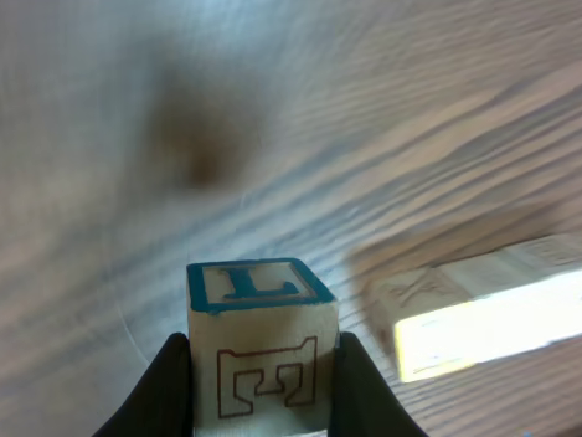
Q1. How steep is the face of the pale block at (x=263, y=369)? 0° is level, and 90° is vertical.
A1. 9 deg

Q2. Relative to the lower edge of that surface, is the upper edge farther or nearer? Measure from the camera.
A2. nearer

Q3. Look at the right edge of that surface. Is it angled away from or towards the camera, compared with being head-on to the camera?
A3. away

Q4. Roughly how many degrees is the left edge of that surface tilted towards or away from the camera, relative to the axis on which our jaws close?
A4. towards by 10 deg

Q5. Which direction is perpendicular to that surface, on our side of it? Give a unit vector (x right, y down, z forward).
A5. x=0.25, y=0.19, z=-0.95

